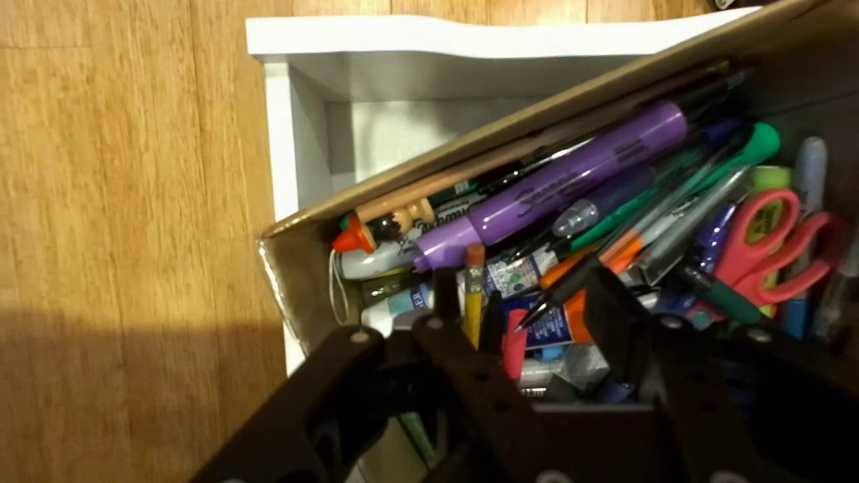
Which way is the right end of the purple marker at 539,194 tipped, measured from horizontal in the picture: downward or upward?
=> Up
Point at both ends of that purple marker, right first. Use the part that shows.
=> 683,112 and 413,265
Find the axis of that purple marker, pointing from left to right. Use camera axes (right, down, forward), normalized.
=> [0.87, -0.49, -0.05]
